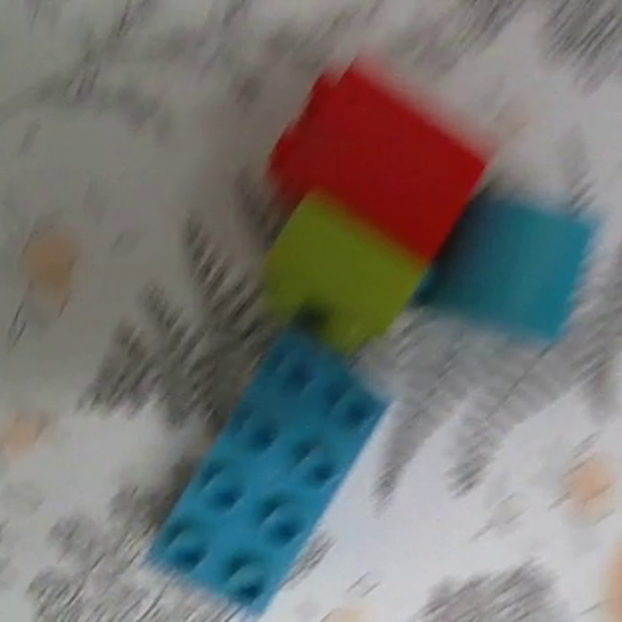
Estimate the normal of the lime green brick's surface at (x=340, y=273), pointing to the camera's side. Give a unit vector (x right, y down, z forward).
(0.10, -0.04, -0.99)

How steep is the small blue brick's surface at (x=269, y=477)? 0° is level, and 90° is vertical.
1 degree

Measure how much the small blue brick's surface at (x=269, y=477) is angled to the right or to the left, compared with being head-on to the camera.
4 degrees right

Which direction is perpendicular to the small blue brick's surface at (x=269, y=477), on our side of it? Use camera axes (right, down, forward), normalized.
(0.11, -0.05, -0.99)

